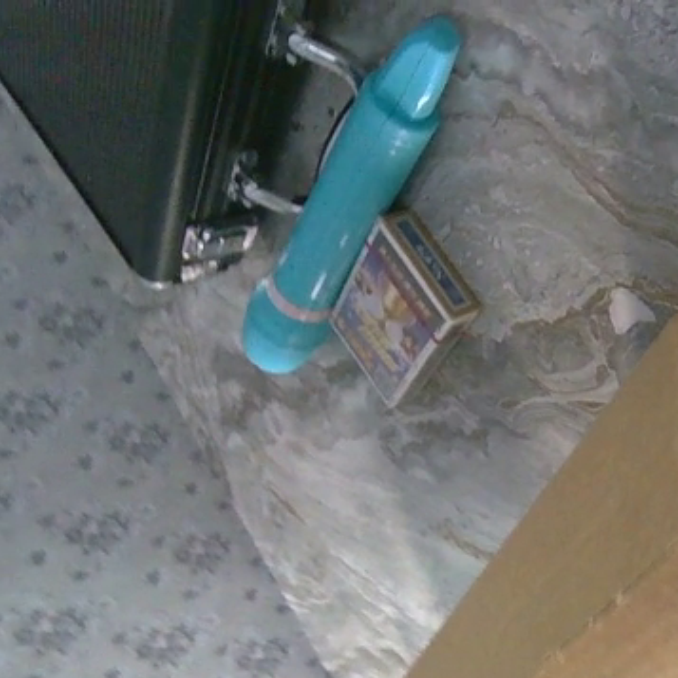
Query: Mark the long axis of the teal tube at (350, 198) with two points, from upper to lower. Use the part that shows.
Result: (449, 19) and (258, 368)
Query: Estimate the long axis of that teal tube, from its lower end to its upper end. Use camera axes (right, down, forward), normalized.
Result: [0.34, -0.53, -0.77]
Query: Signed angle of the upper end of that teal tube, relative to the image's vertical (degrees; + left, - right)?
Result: -29
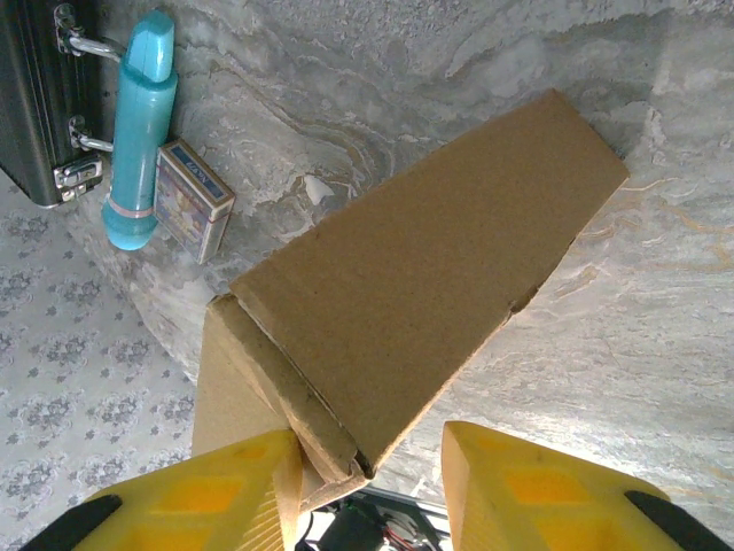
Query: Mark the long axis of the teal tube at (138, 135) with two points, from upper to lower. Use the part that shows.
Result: (154, 10) and (124, 249)
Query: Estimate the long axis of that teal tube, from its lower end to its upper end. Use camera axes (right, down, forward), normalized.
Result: [0.47, -0.46, -0.75]
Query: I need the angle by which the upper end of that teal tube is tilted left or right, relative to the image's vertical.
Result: 7 degrees right.
